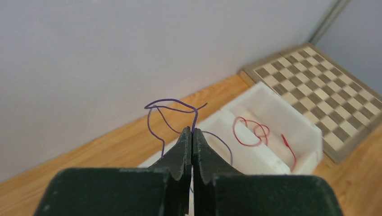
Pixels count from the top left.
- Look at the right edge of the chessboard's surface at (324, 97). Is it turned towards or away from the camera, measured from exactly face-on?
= away from the camera
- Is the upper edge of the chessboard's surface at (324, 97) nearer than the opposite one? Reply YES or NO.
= NO
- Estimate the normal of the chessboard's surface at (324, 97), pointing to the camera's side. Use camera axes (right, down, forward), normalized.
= x=0.12, y=-0.57, z=-0.81
